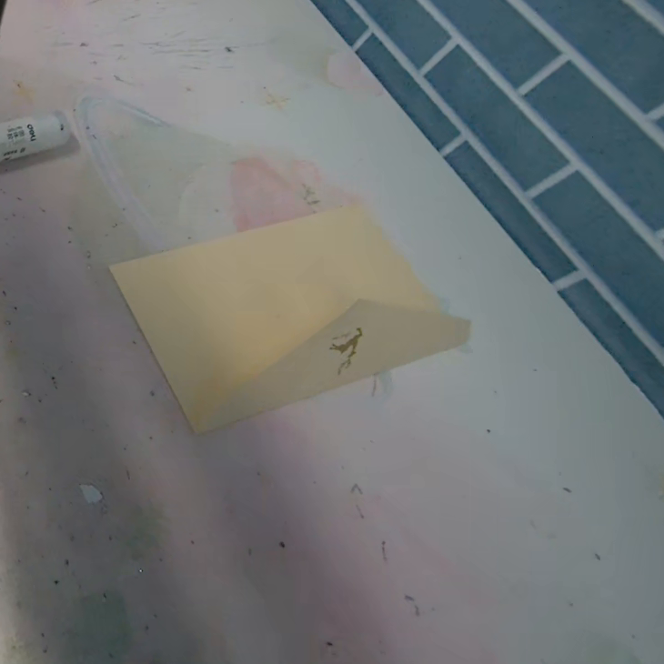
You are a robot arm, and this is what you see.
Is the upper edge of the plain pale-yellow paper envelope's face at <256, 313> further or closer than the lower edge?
further
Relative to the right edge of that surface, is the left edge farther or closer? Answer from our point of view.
closer
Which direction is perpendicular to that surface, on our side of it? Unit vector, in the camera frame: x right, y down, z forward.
[0.60, -0.44, -0.67]
